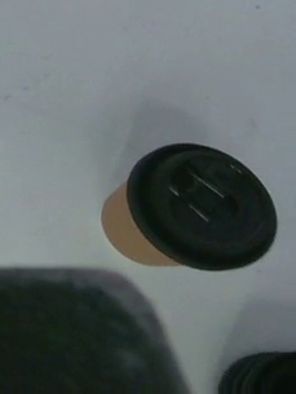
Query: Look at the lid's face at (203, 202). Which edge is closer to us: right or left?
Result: Left.
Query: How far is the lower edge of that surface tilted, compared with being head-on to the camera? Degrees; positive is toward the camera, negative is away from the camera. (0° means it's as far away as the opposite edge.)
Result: 17
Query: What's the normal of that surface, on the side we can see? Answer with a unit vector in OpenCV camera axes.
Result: (0.36, -0.26, -0.90)
